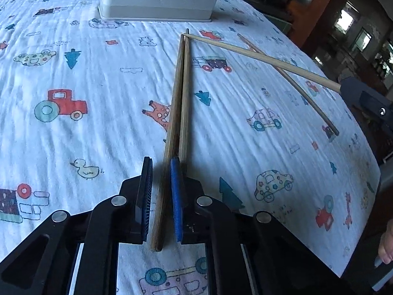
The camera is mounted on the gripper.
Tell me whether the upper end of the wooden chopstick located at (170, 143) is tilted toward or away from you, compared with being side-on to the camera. Away
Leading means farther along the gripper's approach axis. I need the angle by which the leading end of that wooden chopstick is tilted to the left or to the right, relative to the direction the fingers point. Right by 10°
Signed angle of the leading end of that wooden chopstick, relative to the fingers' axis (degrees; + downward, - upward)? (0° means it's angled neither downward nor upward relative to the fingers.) -36
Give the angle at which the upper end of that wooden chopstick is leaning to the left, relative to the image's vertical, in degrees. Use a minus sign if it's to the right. -7
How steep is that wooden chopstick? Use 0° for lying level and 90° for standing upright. 1°
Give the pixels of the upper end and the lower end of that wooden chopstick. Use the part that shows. (183, 34) and (155, 251)
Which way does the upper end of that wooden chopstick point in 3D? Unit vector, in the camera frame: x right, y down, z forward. x=0.04, y=-0.87, z=0.49
